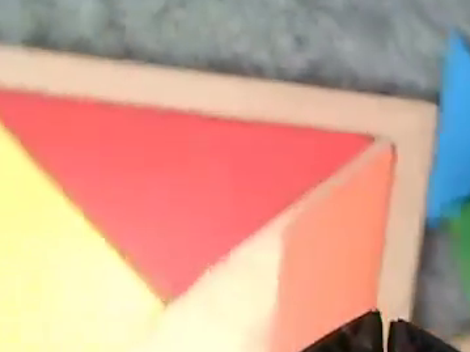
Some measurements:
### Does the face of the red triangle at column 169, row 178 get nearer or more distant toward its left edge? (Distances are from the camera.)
more distant

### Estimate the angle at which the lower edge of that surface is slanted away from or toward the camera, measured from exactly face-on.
10° away

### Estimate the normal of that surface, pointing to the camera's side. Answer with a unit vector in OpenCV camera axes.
(-0.29, 0.15, -0.94)

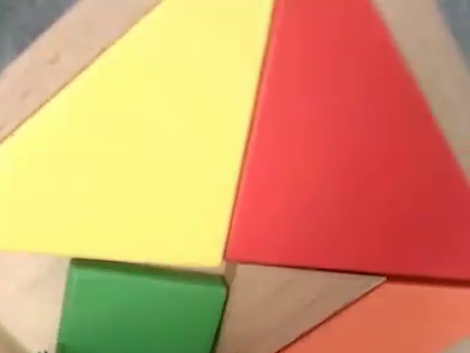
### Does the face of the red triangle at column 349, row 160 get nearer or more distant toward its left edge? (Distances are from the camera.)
nearer

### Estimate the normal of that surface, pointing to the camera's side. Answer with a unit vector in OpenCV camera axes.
(0.29, 0.23, -0.93)

